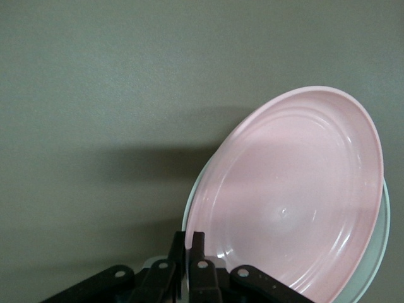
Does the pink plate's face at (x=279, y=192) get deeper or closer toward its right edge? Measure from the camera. deeper
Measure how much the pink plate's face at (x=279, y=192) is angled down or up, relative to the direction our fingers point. 7° down
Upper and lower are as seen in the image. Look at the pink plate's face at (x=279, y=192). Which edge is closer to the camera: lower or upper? upper
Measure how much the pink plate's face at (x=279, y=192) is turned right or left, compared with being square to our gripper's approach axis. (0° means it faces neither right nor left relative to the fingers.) 25° right
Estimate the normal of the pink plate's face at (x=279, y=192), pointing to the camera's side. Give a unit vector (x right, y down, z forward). [0.41, 0.17, -0.90]
